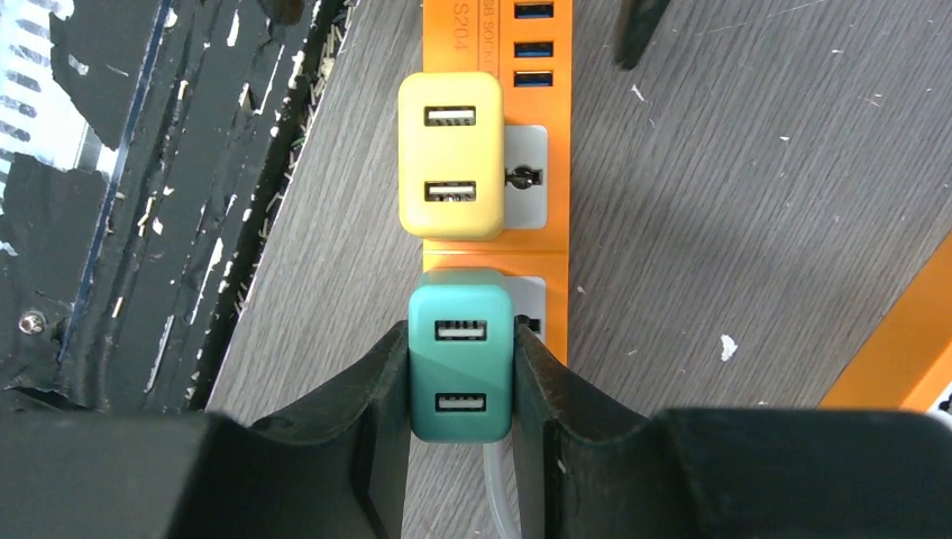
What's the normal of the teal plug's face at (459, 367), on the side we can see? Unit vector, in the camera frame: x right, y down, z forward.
(0.01, 0.09, -1.00)
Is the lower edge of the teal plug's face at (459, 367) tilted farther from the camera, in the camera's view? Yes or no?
Yes.
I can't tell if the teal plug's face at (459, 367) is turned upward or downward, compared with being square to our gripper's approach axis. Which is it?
Up.
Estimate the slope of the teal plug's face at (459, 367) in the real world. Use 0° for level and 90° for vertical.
5 degrees.
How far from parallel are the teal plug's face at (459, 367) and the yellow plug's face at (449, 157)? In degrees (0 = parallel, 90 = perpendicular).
2 degrees.
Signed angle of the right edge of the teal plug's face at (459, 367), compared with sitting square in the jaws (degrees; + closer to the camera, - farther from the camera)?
0
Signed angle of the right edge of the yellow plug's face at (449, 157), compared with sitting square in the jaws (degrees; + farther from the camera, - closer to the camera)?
-2
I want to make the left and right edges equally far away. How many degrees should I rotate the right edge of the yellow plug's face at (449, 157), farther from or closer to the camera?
Turn it farther from the camera by 4 degrees.
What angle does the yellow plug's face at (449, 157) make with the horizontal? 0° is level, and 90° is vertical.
5 degrees.
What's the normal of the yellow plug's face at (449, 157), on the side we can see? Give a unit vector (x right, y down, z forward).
(-0.01, 0.07, -1.00)
